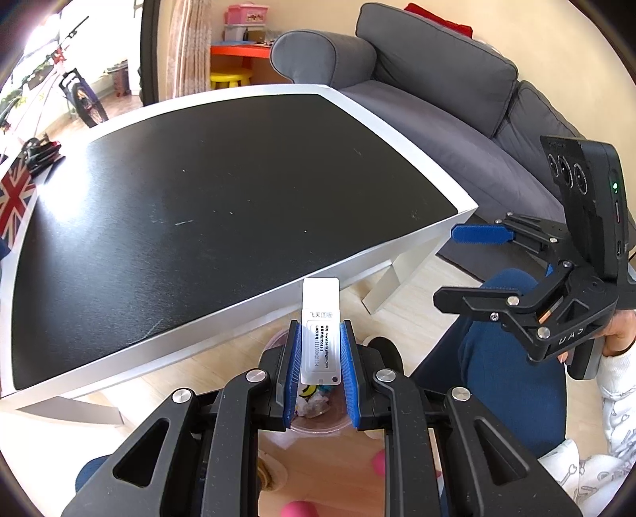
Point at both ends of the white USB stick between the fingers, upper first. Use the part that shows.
(x=319, y=277) and (x=322, y=385)
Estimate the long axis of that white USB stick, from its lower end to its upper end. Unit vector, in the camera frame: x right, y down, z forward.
[-0.03, -0.90, 0.44]
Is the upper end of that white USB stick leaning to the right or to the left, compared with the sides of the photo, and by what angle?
2° left.
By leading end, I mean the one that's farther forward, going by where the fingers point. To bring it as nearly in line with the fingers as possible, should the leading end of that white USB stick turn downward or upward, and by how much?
Turn it 51° down.
